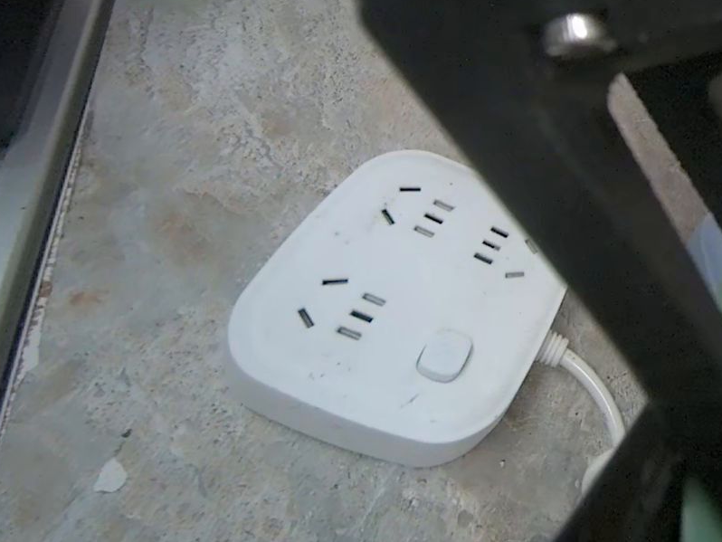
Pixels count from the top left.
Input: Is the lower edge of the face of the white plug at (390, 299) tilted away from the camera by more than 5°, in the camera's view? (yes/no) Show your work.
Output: Normal (right, down, forward): [0.06, -0.43, -0.90]
Result: no
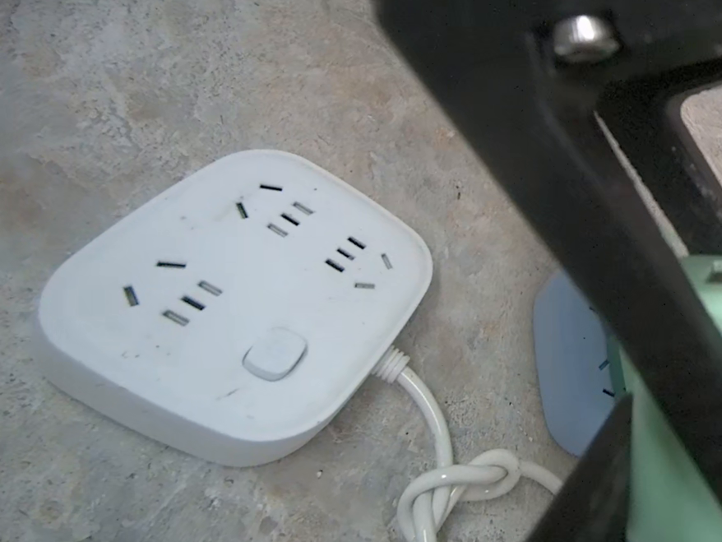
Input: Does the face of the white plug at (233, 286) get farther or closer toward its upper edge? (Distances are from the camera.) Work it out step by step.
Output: Normal (right, down, forward): [0.24, -0.44, -0.86]
Result: farther
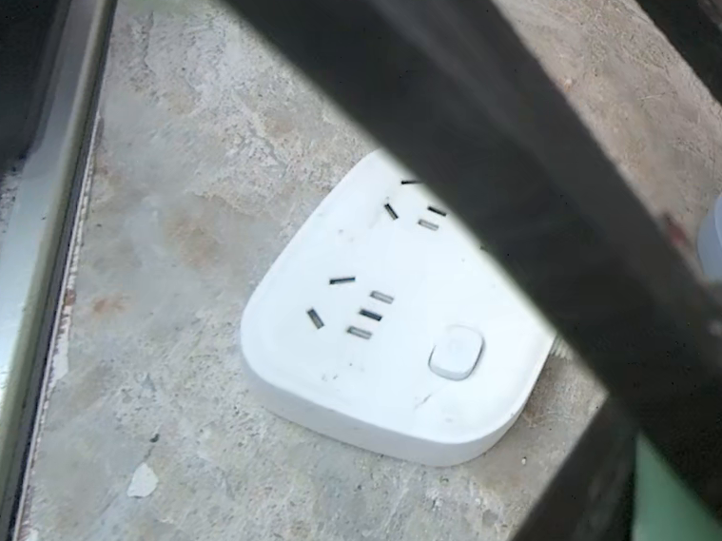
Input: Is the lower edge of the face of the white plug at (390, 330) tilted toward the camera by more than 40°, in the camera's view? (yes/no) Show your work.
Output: Normal (right, down, forward): [0.00, -0.42, -0.91]
Result: no
